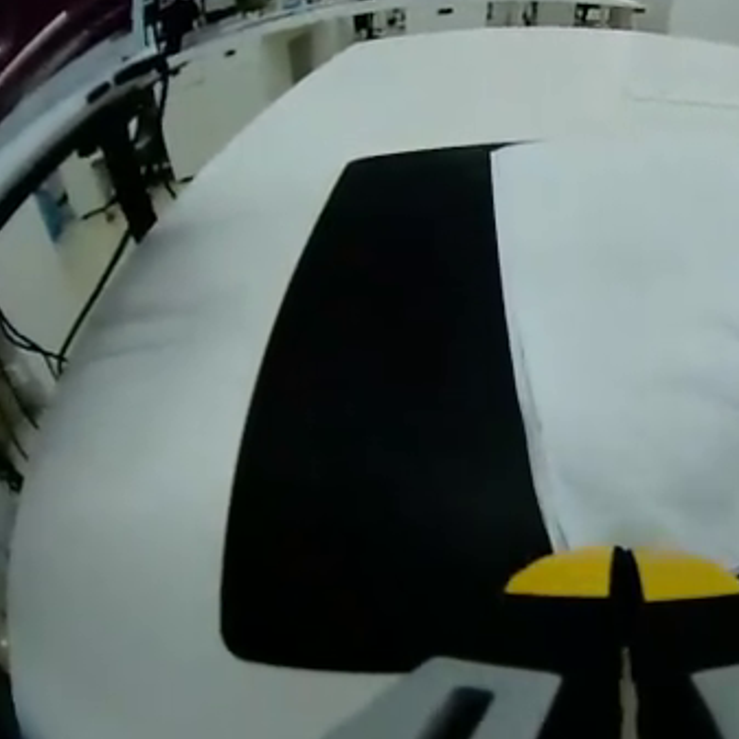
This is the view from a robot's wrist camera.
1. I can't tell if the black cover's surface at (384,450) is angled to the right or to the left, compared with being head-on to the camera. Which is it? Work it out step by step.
Normal (right, down, forward): [-0.28, -0.65, -0.71]
Result: left
